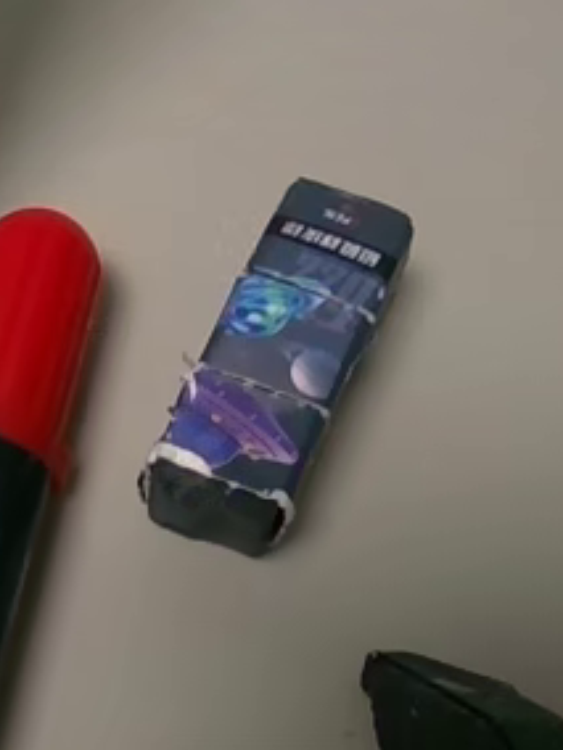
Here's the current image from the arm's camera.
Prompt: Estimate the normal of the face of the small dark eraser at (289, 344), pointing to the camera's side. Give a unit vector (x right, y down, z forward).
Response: x=0.18, y=-0.46, z=-0.87

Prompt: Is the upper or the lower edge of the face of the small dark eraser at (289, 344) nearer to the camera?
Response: the lower edge

